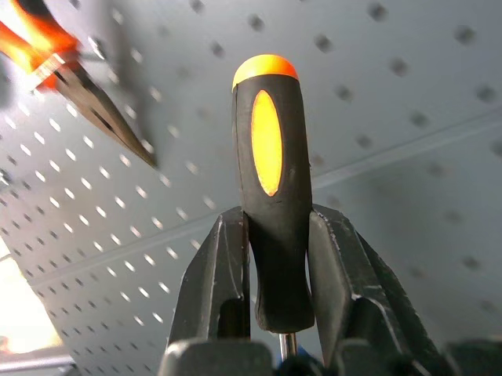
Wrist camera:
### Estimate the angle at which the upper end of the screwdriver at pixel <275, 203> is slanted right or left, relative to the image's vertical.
6° left

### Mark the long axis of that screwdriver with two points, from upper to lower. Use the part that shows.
<260, 55> and <290, 358>

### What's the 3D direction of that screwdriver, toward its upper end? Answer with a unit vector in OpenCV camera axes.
[-0.10, -0.99, -0.02]

